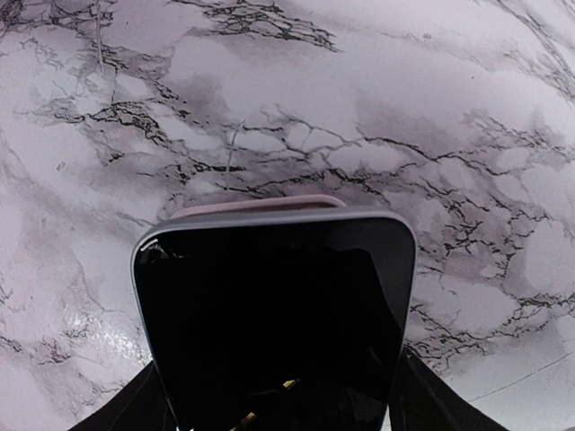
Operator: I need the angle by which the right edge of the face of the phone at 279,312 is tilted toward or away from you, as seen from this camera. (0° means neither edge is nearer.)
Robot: 4 deg away from me.
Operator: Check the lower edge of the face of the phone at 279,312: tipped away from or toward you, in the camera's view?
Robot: Away from me.
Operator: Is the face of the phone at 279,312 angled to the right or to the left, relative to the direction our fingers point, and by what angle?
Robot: 4 deg to the right.
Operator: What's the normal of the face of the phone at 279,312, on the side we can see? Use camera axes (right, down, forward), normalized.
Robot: (0.09, 0.10, -0.99)
